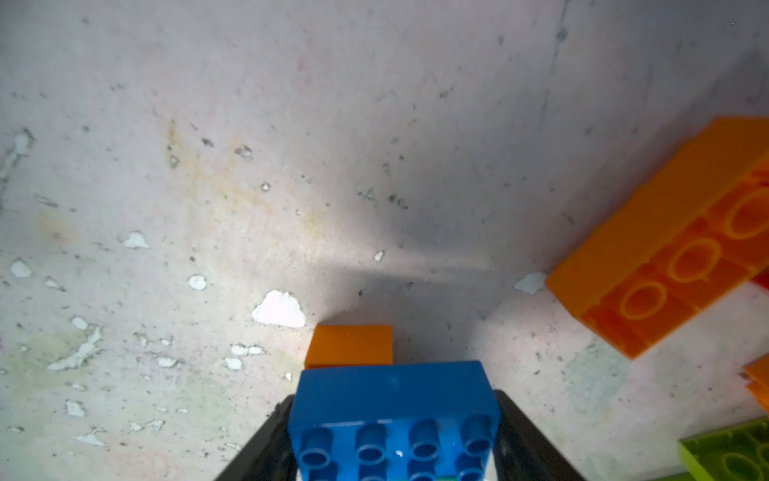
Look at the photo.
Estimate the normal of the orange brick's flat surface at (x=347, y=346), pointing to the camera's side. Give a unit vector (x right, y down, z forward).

x=0.04, y=-0.95, z=-0.32

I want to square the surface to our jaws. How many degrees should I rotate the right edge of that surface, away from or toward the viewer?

turn it 2° toward the viewer

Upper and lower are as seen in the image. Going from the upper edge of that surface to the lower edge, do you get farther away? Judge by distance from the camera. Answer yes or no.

no

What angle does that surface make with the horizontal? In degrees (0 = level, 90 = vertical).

84°

